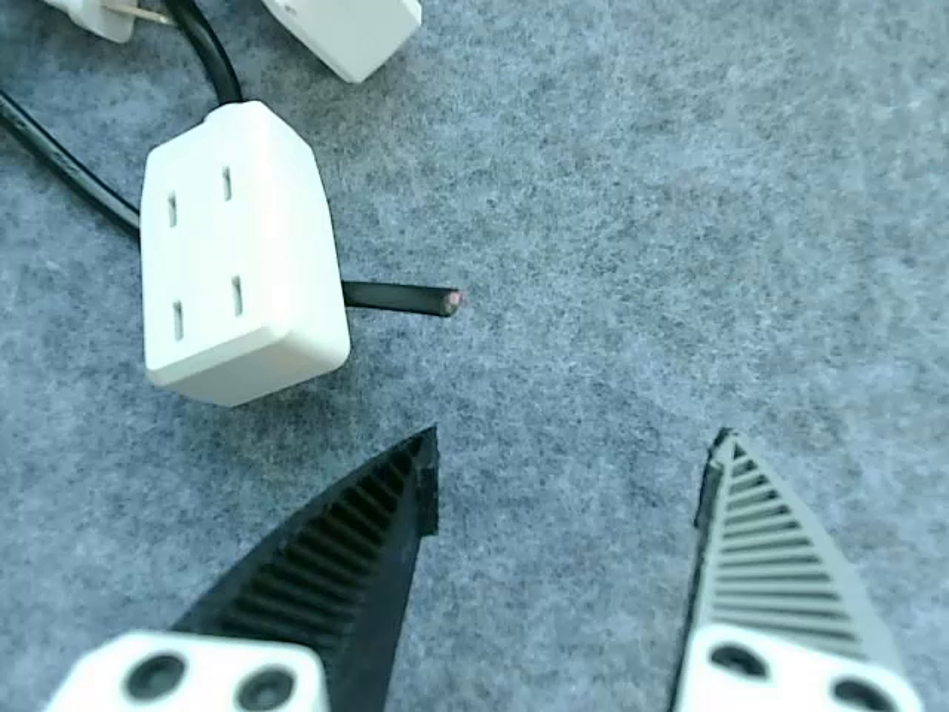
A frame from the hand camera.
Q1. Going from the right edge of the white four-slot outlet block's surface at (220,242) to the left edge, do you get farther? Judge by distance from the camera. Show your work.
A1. Normal (right, down, forward): x=-0.24, y=-0.19, z=-0.95
Result: Yep.

